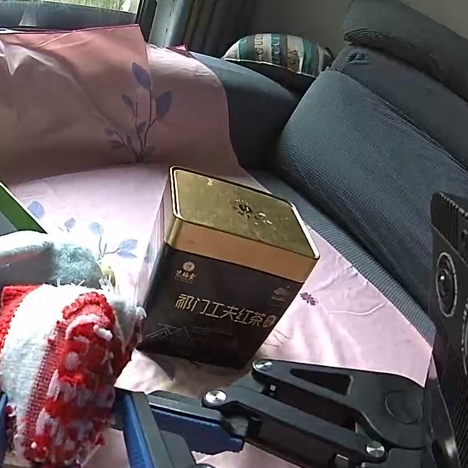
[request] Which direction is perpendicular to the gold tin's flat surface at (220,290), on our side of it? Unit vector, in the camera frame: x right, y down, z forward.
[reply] [0.15, 0.54, -0.83]
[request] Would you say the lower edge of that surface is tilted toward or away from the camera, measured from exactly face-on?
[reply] away
